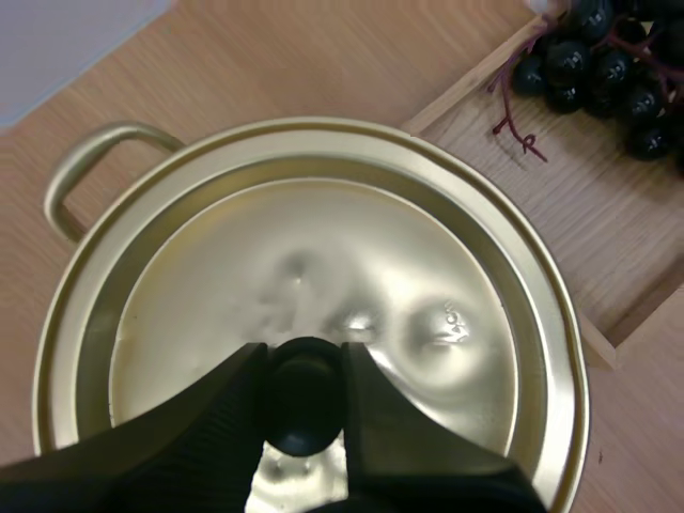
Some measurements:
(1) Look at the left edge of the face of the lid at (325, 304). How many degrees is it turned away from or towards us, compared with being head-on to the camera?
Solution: 4° away
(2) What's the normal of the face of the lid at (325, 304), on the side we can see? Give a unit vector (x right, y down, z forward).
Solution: [-0.04, -0.08, -1.00]
